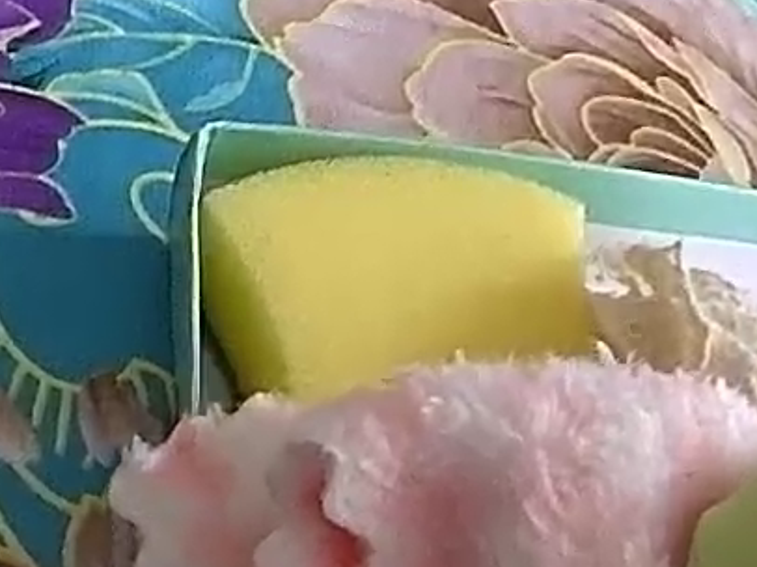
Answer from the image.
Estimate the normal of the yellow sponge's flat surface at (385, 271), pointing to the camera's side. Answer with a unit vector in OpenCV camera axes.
x=0.29, y=-0.59, z=-0.75

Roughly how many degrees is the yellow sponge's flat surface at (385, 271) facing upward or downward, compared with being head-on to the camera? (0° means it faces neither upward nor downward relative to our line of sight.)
39 degrees up

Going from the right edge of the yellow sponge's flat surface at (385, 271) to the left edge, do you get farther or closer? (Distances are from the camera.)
Closer

